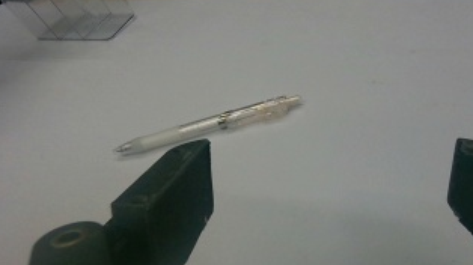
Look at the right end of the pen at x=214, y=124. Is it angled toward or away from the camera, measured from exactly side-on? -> toward
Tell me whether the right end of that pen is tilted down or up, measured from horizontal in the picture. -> up
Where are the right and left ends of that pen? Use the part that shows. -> x=301, y=100 and x=116, y=151
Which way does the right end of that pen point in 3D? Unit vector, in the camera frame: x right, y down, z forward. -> [0.95, -0.27, -0.16]
